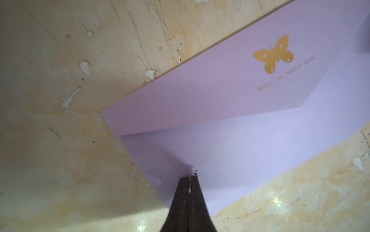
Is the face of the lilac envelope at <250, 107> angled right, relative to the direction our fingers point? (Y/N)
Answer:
Y
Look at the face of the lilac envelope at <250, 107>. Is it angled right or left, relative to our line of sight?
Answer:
right
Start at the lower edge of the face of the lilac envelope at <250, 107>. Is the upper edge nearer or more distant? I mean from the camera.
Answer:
nearer
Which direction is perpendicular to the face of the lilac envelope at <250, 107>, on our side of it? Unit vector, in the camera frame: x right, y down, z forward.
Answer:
(0.15, 0.27, -0.95)
